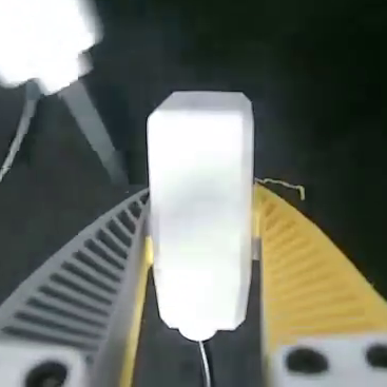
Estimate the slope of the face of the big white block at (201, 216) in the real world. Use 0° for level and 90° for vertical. 10°
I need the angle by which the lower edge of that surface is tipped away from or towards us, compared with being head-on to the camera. away from us by 27°
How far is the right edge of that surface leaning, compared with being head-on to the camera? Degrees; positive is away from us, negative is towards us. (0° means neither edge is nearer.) -7
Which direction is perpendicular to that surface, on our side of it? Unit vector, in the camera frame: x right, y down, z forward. x=-0.12, y=0.41, z=-0.91
